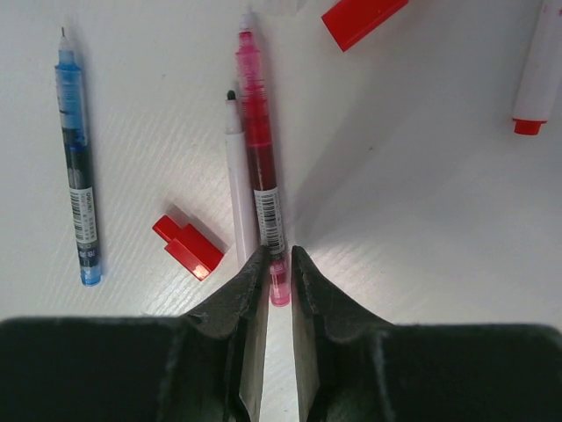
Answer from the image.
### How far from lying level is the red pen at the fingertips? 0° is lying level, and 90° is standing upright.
3 deg.

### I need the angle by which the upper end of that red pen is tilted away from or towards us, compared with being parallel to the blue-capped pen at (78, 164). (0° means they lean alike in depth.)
6 deg away.

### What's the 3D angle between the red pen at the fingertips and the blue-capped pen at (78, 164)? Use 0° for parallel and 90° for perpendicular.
15 deg.

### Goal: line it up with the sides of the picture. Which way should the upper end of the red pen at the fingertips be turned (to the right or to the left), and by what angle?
Turn it 8 deg right.

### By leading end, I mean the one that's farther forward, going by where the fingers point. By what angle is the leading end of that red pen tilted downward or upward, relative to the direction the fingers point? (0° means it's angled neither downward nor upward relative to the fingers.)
59 deg up.

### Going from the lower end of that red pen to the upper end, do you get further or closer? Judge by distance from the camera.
Closer.

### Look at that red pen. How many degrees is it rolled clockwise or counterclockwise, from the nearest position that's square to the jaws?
8 deg CCW.

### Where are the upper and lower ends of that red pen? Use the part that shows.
(242, 14) and (282, 306)

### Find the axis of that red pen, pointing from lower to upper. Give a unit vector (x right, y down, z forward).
x=-0.12, y=-0.93, z=-0.35

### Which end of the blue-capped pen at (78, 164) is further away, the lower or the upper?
Lower.

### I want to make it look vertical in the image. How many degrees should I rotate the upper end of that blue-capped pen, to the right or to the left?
Turn it 7 deg right.

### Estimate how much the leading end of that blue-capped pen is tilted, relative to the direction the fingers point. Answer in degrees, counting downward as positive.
-64

